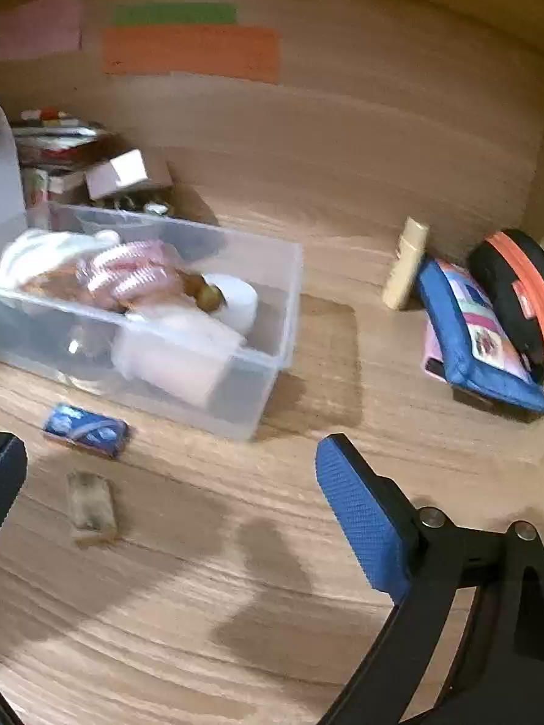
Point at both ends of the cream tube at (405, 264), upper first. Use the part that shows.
(418, 219) and (391, 309)
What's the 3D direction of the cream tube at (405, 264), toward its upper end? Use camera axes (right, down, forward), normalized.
(0.17, -0.75, -0.64)
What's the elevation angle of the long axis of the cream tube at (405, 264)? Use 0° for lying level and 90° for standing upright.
88 deg
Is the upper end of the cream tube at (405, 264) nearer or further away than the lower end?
nearer
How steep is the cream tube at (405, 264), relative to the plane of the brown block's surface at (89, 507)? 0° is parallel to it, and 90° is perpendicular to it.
87 deg
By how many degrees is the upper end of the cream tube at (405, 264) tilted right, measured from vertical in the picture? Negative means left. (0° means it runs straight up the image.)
17
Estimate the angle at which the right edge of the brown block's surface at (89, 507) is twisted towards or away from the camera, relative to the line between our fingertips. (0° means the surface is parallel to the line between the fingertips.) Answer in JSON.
{"direction": "away", "degrees": 3}
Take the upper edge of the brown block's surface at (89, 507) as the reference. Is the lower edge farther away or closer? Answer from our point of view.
closer
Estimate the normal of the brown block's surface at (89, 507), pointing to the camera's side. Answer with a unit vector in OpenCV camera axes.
(0.22, -0.76, -0.62)
